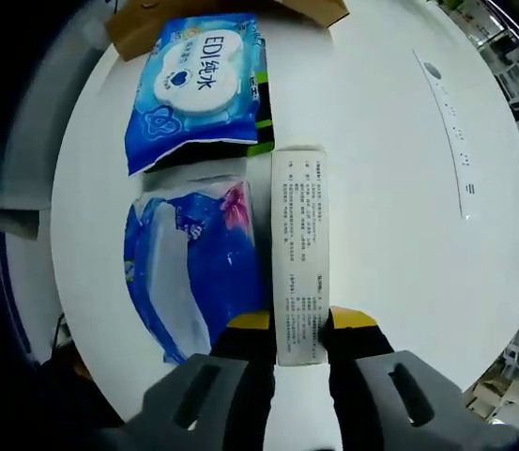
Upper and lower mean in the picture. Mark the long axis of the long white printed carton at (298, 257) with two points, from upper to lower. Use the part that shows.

(299, 147) and (299, 366)

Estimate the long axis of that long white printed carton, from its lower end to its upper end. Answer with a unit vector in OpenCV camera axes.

[0.00, -1.00, 0.01]

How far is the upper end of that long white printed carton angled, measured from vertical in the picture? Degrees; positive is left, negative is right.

0

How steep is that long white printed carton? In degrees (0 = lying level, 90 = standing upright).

0°

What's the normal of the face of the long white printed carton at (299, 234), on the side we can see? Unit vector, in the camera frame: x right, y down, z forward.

[-0.15, 0.02, -0.99]

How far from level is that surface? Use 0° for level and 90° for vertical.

7°

